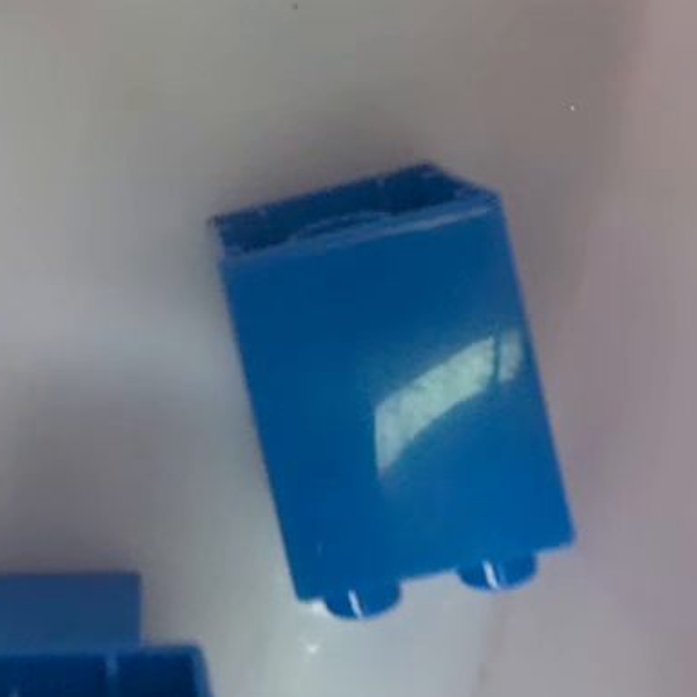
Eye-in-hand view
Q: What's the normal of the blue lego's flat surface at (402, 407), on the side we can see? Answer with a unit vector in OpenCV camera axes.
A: x=0.14, y=0.24, z=-0.96
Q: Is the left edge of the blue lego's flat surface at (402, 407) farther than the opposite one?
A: No
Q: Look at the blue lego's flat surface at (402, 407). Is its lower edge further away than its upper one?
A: Yes
